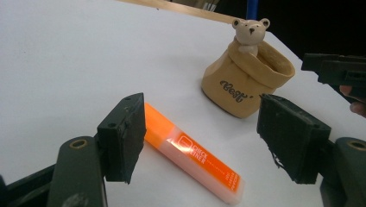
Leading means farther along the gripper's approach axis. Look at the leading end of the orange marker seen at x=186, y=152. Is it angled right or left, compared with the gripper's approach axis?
left
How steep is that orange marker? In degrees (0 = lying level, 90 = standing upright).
3 degrees
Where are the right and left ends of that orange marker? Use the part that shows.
x=241, y=198 and x=138, y=111
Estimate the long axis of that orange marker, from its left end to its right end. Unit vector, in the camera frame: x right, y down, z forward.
[0.77, 0.63, -0.08]
